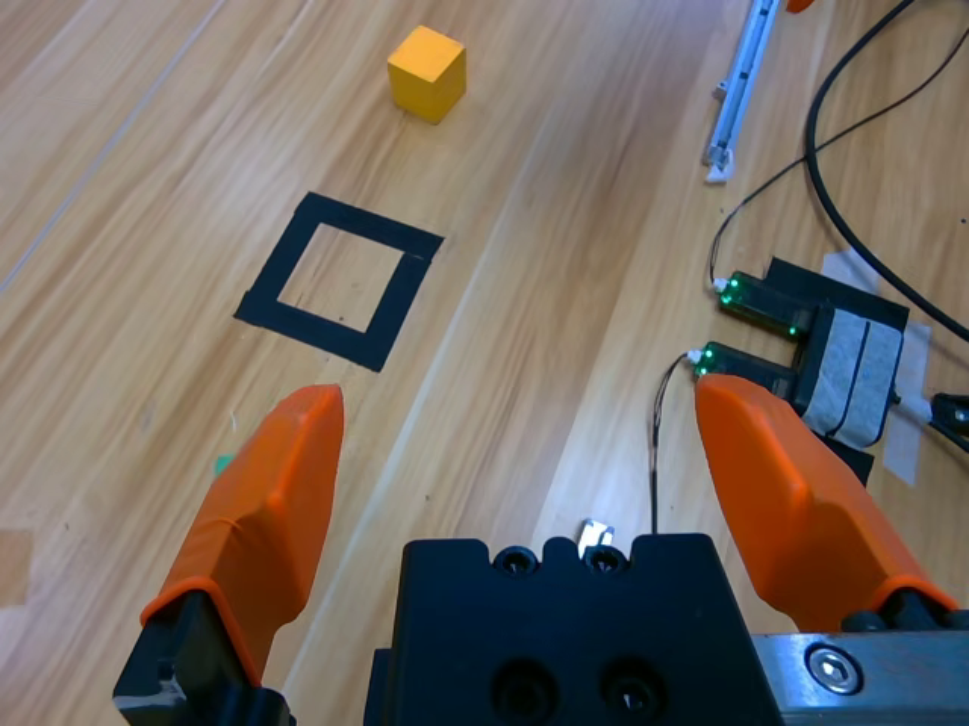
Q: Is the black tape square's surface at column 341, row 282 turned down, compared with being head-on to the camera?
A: no
